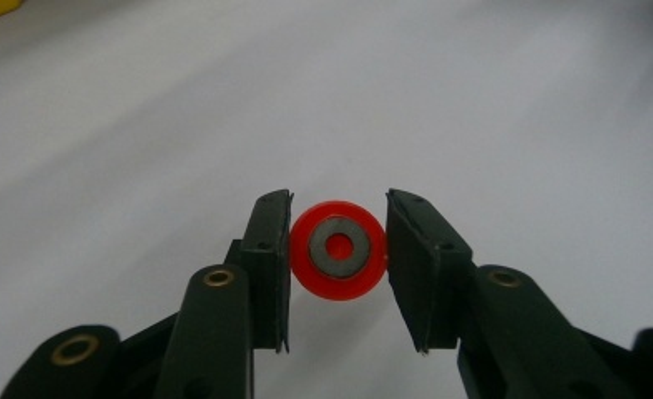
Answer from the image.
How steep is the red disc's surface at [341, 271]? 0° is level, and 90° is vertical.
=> 26 deg
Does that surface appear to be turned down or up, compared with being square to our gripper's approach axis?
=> Up
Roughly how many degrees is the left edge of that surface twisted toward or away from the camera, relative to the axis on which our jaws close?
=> 6 deg away
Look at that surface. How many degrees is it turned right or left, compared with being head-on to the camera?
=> 0 deg
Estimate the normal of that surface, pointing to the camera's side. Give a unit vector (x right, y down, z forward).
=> [-0.03, -0.06, -1.00]
